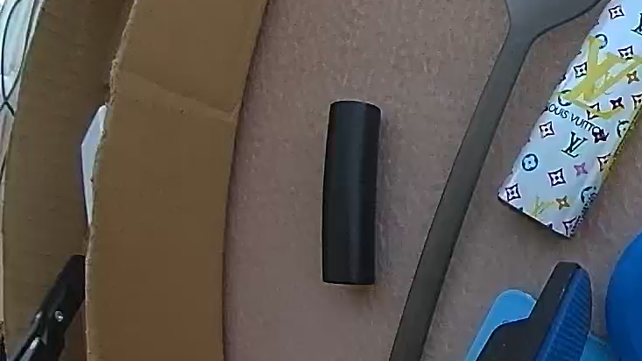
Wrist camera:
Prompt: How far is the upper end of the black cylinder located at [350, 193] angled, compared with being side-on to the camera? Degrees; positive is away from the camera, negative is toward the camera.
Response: 6

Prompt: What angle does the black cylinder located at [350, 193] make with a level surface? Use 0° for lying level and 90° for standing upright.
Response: 1 degree

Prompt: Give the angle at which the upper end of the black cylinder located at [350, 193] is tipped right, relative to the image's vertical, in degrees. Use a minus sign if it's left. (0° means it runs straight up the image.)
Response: 2

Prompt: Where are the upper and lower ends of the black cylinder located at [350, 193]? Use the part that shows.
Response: [357, 100] and [350, 285]

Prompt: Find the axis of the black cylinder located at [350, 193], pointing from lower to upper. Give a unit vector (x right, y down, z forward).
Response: (0.07, -0.99, 0.12)

